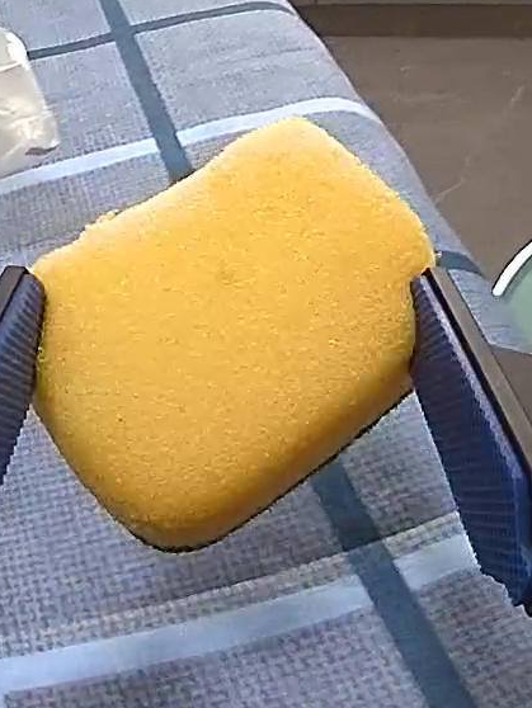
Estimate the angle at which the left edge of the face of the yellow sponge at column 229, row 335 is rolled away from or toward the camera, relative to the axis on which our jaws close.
Away from the camera by 3 degrees.
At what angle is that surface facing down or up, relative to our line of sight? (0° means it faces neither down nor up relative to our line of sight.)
Up by 23 degrees.
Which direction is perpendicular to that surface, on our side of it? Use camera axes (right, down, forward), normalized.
x=0.01, y=-0.37, z=-0.93
